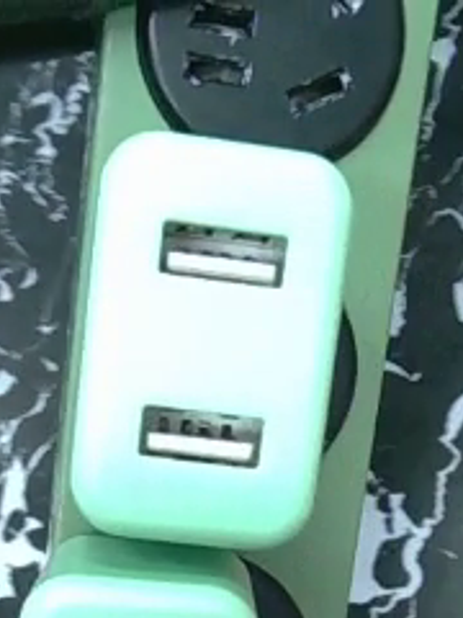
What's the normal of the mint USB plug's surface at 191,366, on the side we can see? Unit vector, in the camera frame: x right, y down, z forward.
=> (0.14, -0.16, -0.98)
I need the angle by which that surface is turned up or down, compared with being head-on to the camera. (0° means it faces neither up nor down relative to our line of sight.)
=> 6 degrees up
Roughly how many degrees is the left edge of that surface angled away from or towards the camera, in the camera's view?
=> 6 degrees towards the camera
